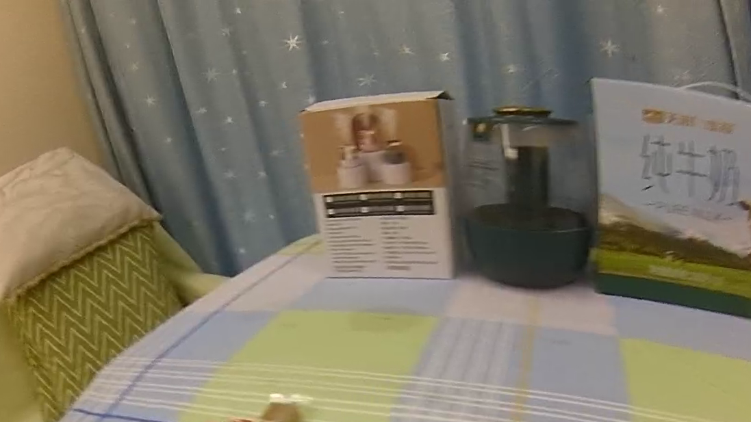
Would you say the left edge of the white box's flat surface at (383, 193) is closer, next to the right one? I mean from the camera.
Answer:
no
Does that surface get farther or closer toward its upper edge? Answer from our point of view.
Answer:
closer
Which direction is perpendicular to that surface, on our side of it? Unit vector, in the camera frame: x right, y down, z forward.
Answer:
x=-0.28, y=0.21, z=-0.94
